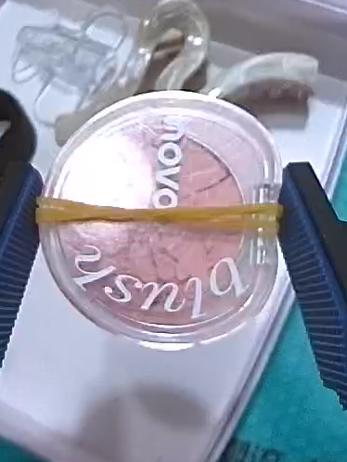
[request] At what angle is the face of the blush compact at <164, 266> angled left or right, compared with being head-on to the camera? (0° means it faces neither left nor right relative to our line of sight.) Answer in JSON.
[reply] {"direction": "left", "degrees": 1}
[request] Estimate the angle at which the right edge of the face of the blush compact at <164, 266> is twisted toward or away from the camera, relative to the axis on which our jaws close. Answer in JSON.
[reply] {"direction": "toward", "degrees": 2}
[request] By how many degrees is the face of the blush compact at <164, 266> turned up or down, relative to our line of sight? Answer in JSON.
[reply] {"direction": "up", "degrees": 6}
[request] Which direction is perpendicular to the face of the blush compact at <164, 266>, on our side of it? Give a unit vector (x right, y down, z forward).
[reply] (0.00, -0.16, -0.99)
